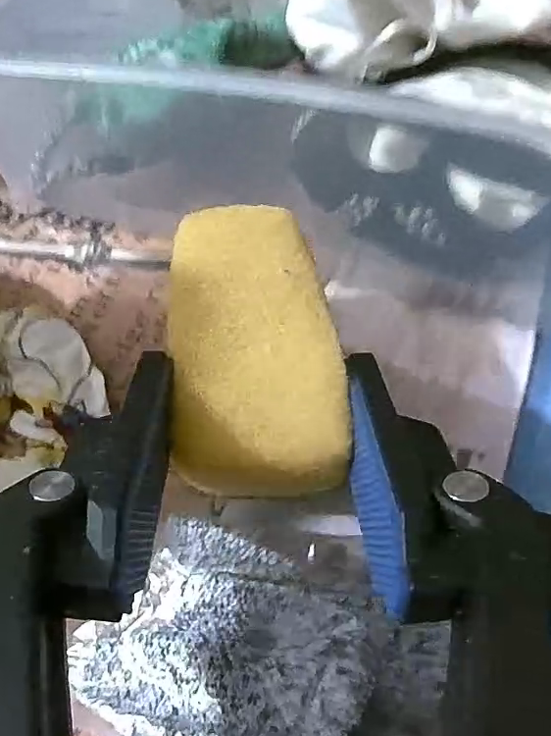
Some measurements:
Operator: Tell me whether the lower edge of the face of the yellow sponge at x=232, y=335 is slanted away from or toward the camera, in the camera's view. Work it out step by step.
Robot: Normal (right, down, forward): [-0.03, -0.55, -0.83]
Result: toward the camera
